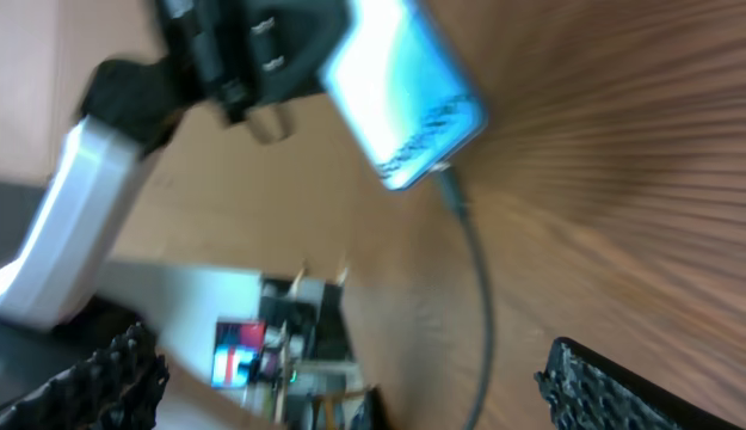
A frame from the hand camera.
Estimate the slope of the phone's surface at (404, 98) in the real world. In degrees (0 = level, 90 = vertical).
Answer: 36 degrees
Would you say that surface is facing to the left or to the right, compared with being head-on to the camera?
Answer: Left
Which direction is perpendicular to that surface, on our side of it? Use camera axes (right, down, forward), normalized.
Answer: x=-0.73, y=0.33, z=-0.60
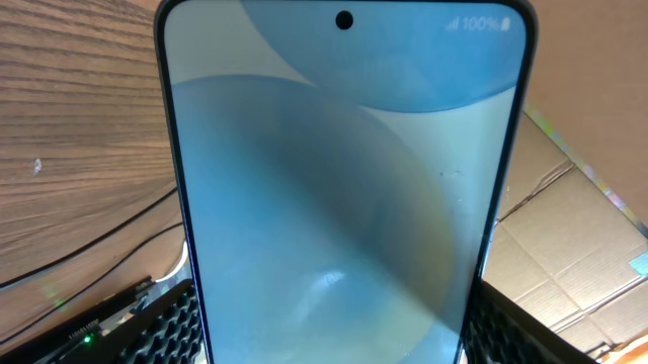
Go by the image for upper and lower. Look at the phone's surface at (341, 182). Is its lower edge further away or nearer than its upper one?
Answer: Further away
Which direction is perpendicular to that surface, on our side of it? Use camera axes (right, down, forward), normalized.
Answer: x=-0.02, y=0.39, z=-0.92
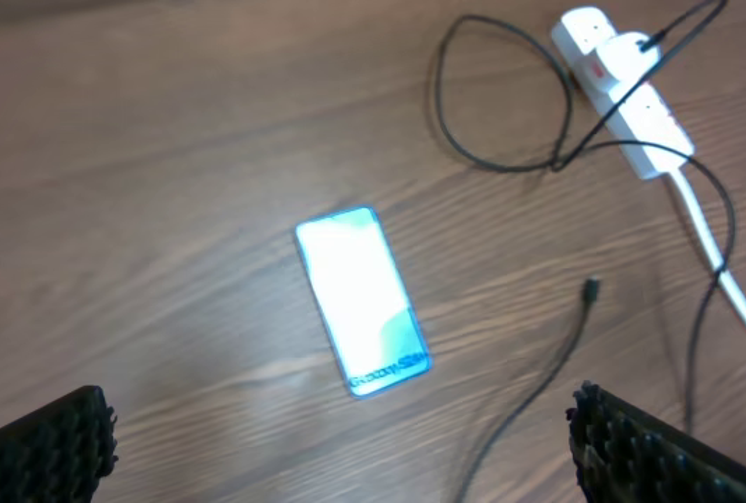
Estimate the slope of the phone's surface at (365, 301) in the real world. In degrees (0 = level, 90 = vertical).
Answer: 1 degree
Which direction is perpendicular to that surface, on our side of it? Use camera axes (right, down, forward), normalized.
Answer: x=0.25, y=-0.25, z=-0.94
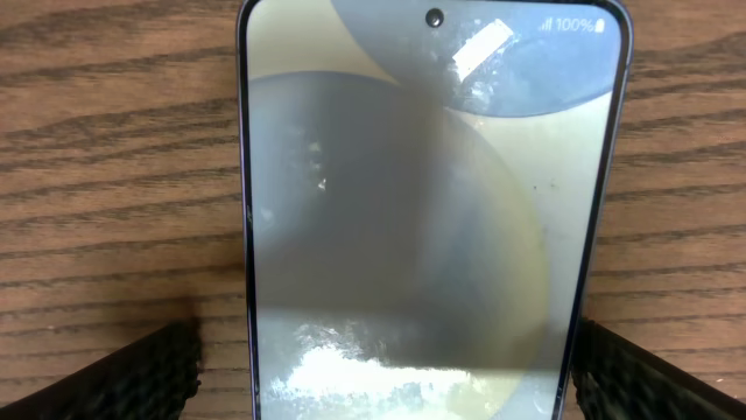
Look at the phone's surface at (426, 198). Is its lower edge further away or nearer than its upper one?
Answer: Further away
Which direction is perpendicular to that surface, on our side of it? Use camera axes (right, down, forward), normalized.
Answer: x=-0.02, y=0.25, z=-0.97
